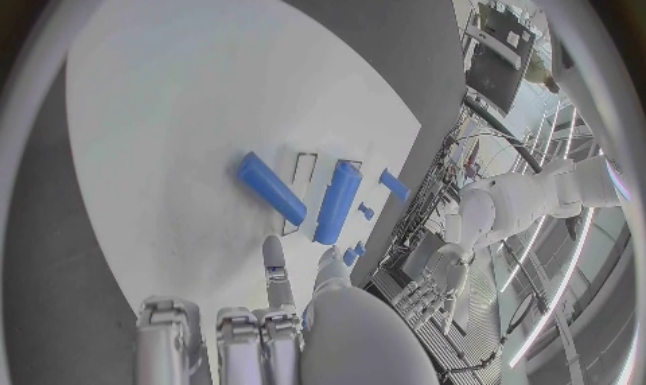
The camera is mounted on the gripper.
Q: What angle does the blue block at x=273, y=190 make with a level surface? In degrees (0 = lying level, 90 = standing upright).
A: 15°
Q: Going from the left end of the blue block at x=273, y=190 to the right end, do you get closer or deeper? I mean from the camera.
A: deeper
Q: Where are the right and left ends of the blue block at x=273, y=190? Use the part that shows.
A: x=303, y=219 and x=242, y=160
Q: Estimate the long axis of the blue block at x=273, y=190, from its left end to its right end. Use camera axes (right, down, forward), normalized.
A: (0.50, 0.56, 0.67)
